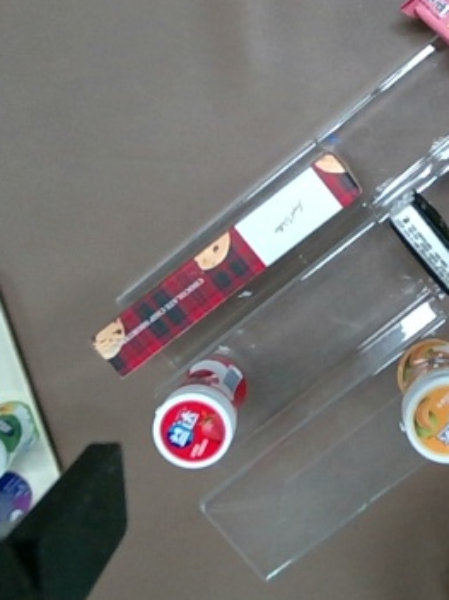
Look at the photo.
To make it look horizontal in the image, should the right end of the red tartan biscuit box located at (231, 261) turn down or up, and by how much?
turn it 38 degrees down
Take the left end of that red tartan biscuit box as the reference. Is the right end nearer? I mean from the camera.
yep
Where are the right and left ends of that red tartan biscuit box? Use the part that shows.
(348, 170) and (105, 360)
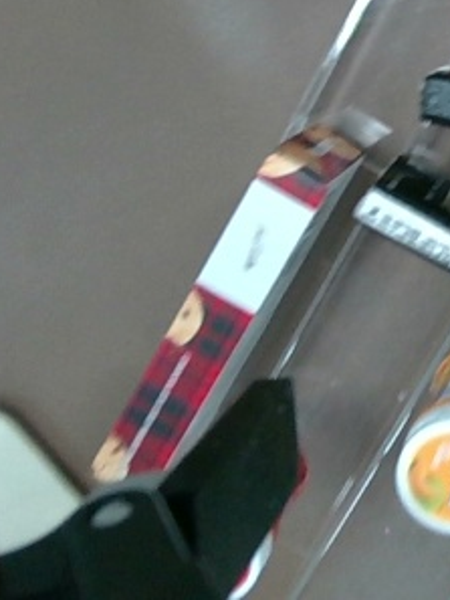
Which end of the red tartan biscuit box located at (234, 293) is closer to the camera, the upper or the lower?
upper
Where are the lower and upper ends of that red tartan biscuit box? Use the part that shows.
(121, 488) and (328, 128)
